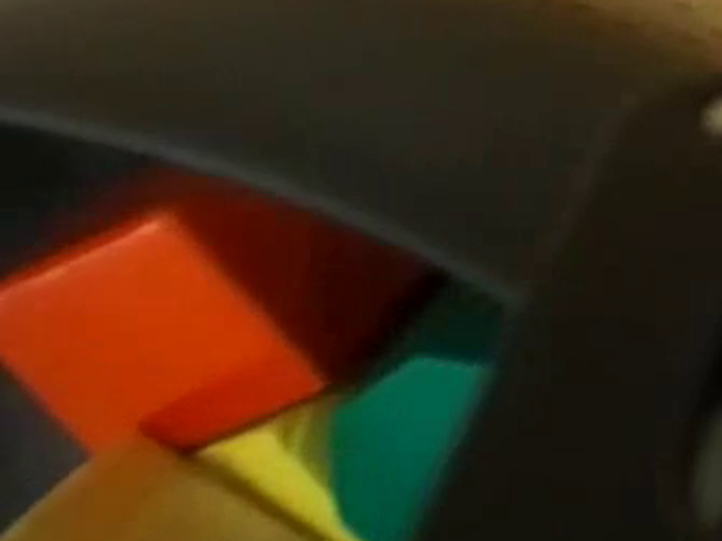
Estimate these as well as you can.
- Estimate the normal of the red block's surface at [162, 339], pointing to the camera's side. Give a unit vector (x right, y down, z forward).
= x=-0.45, y=0.57, z=-0.68
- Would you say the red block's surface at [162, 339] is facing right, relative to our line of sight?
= no
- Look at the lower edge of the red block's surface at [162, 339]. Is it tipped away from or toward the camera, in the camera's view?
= away from the camera
